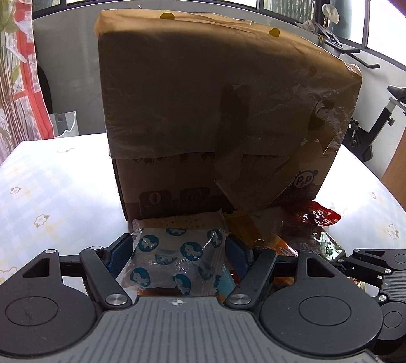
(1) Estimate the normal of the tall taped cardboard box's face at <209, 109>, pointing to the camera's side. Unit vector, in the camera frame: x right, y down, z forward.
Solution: [0.21, 0.65, -0.73]
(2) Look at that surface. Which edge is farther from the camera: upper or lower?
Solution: lower
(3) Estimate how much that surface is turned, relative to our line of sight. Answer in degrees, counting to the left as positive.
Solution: -15
